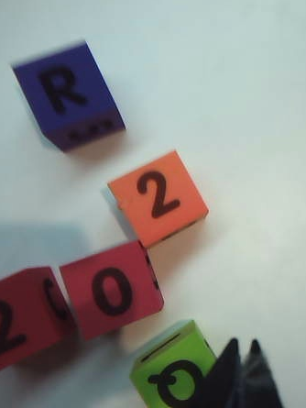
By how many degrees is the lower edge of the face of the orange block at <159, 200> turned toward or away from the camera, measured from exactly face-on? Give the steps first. Normal (right, down, forward): (-0.06, -0.08, -0.99)
Result: toward by 5°
